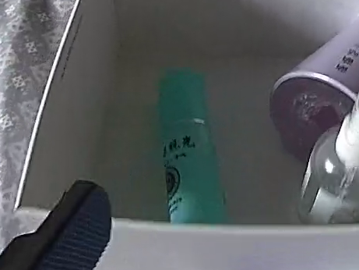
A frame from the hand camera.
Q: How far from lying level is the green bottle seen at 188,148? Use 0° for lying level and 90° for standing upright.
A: 2 degrees
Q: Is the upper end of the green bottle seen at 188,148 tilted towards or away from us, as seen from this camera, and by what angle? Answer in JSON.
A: {"direction": "away", "degrees": 35}
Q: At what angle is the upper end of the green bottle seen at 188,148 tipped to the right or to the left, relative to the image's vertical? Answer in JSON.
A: {"direction": "left", "degrees": 7}
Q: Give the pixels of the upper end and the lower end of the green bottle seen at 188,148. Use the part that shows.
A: 179,69 and 200,227
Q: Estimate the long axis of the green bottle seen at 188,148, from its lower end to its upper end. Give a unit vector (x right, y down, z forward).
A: (-0.08, -0.81, 0.59)
